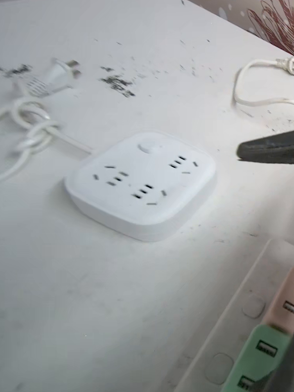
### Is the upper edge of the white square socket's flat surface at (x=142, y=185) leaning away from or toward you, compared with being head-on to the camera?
away from me

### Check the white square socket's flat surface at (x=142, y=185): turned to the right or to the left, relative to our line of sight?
to the left

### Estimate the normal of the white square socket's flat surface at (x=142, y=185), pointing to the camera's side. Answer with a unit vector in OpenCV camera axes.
[-0.17, -0.60, -0.78]

